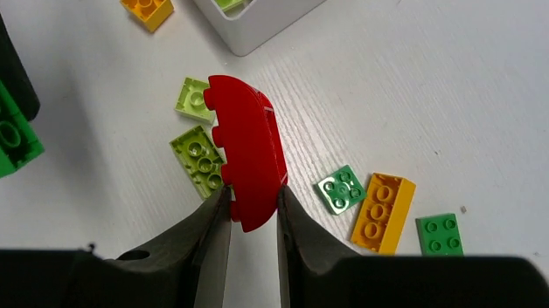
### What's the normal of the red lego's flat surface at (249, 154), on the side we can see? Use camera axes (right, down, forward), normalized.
(-0.05, 0.02, -1.00)

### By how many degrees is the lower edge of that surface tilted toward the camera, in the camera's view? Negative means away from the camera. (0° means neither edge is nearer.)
-1

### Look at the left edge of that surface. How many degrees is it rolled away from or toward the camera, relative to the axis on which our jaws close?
4 deg away

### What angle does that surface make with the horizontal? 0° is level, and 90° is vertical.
9 deg

